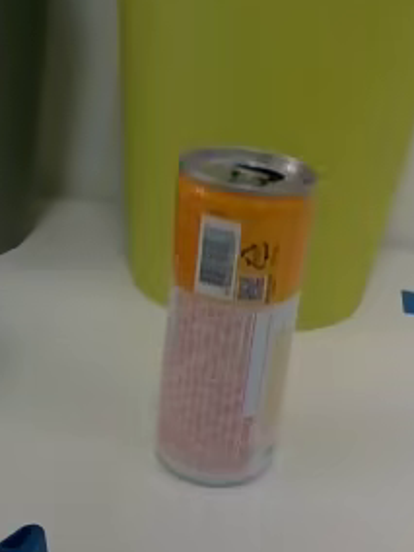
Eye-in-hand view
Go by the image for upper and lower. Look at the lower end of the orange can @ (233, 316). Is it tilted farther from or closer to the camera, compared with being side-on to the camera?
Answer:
farther
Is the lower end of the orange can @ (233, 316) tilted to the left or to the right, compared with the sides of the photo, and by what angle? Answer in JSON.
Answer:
{"direction": "left", "degrees": 7}
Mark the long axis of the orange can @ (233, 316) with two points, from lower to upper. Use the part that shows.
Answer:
(212, 484) and (254, 150)
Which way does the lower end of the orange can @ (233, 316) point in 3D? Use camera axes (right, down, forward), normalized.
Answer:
[-0.10, 0.90, 0.43]
